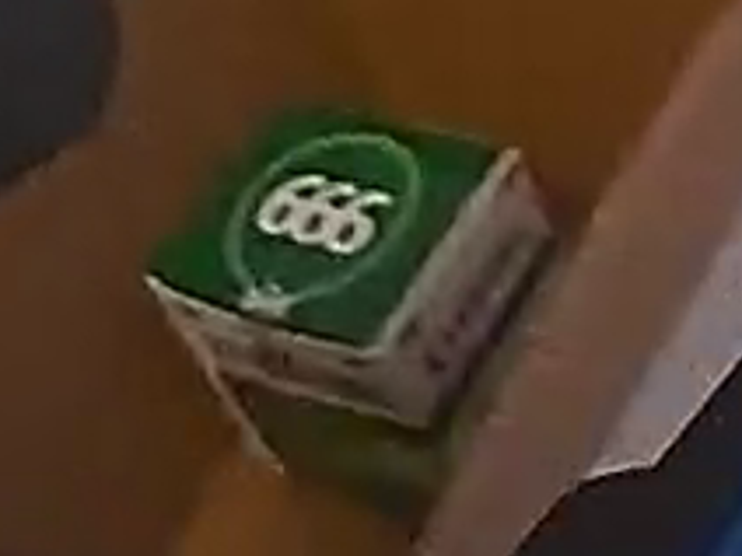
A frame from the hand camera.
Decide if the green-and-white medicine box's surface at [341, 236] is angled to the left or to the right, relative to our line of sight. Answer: Left
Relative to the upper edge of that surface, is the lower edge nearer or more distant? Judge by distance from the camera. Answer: Nearer
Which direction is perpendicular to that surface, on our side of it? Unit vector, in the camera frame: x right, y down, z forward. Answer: [-0.42, -0.66, -0.63]
